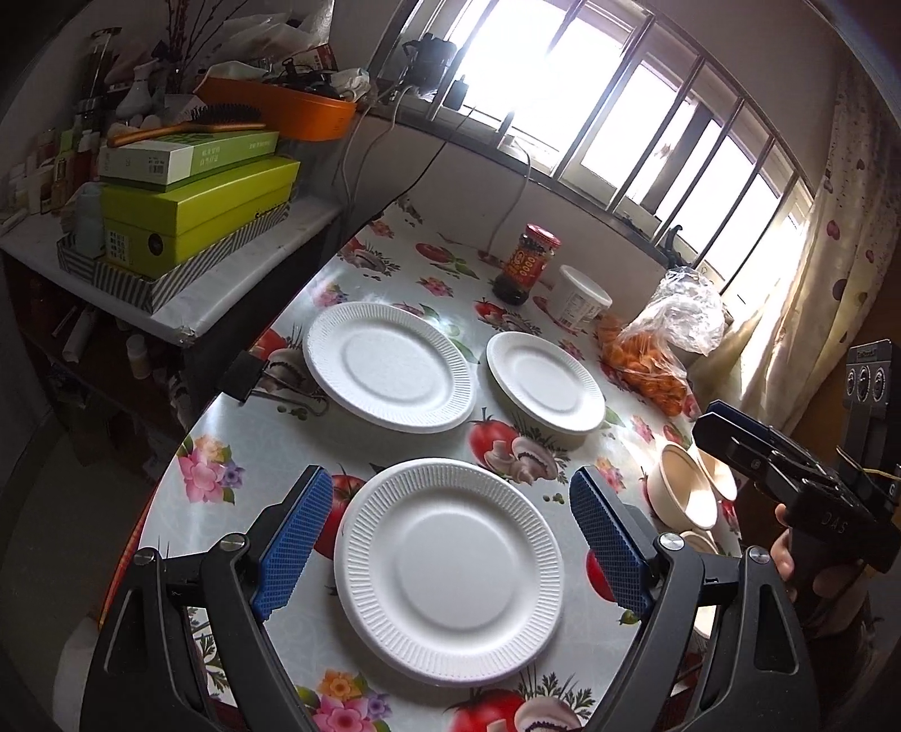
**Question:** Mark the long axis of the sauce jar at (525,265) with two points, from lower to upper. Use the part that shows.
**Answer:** (505,302) and (544,229)

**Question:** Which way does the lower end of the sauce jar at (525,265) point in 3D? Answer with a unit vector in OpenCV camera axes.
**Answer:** [-0.36, 0.72, 0.59]

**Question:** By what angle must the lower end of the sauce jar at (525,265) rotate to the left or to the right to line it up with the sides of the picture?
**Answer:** turn it 28 deg right

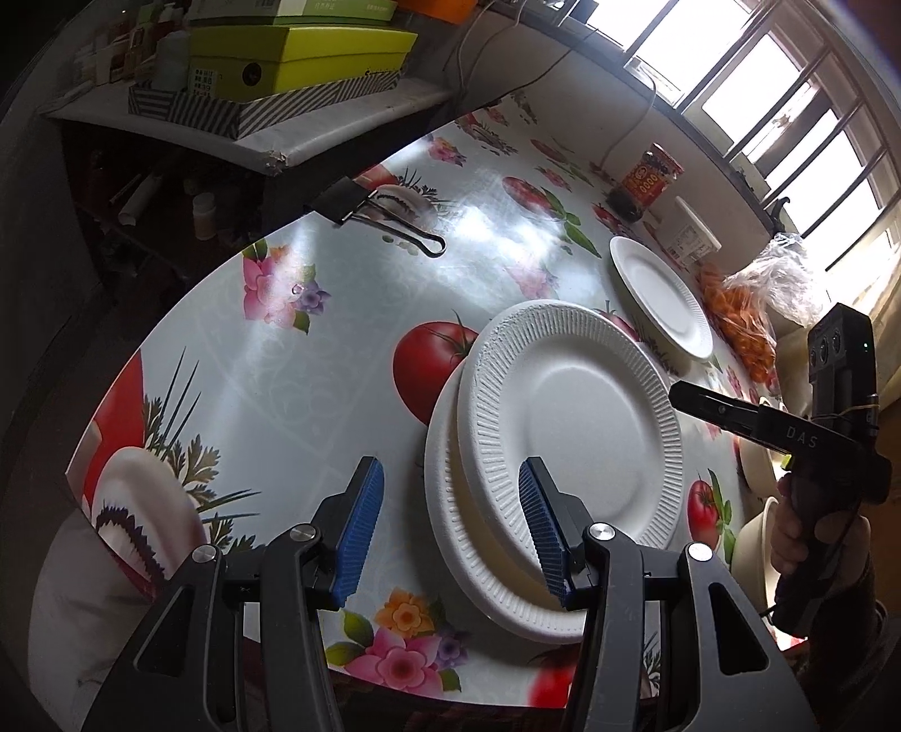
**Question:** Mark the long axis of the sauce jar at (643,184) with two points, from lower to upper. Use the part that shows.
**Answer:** (618,215) and (668,153)

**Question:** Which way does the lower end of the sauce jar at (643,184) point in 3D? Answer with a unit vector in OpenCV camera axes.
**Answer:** [-0.37, 0.51, 0.78]

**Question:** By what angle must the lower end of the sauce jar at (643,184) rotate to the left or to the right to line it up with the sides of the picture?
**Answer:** turn it 39 deg right

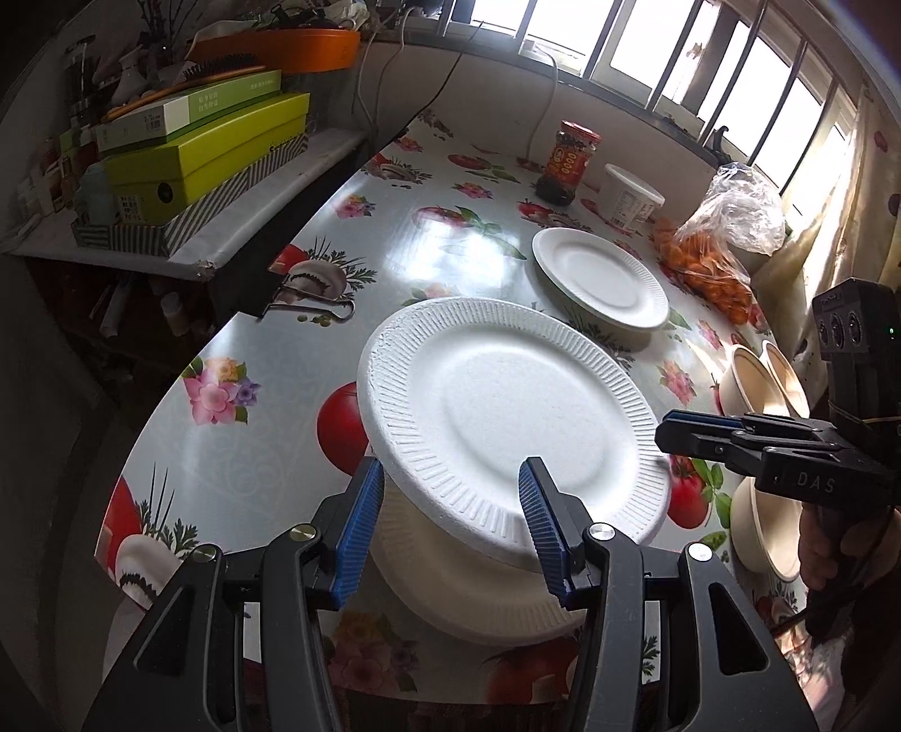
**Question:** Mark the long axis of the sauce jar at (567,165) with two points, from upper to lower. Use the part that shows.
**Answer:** (583,127) and (551,203)

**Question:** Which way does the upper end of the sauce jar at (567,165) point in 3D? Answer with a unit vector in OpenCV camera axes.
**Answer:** [0.22, -0.61, -0.76]

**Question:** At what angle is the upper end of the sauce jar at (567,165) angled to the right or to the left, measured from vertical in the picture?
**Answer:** 23 deg right

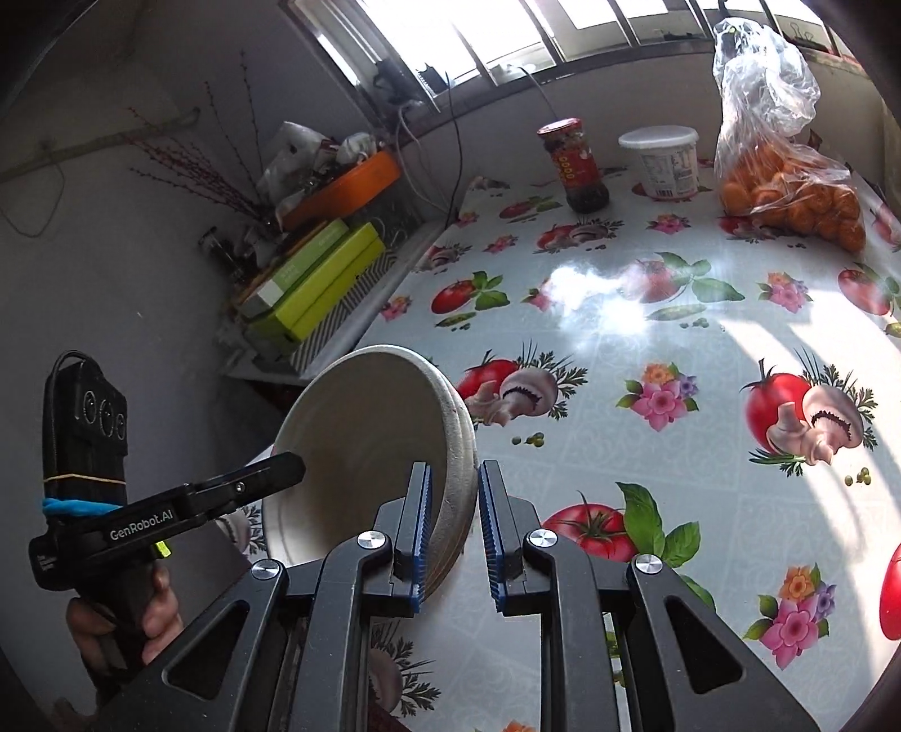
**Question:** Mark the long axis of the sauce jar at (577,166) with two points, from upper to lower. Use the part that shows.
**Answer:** (559,120) and (592,212)

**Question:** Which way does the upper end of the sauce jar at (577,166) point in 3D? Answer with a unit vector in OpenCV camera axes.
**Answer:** [-0.45, -0.66, -0.61]

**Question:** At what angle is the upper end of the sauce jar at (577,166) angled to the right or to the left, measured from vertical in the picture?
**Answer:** 20 deg left

